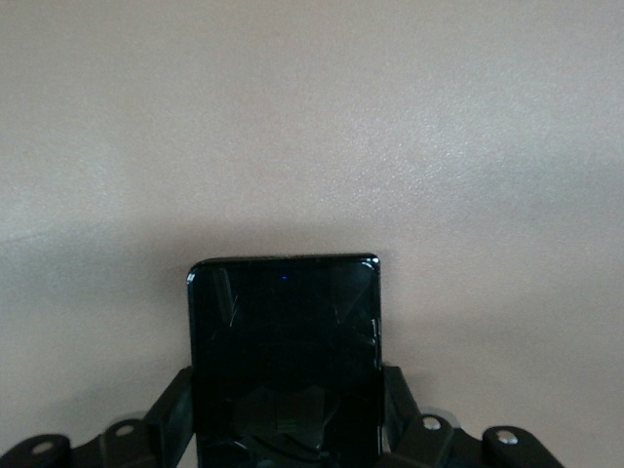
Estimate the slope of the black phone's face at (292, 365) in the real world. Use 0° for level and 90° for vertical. 2°
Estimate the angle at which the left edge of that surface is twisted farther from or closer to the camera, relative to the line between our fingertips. closer by 3°
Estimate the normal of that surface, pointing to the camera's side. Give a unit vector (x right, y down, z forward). [0.04, 0.02, -1.00]
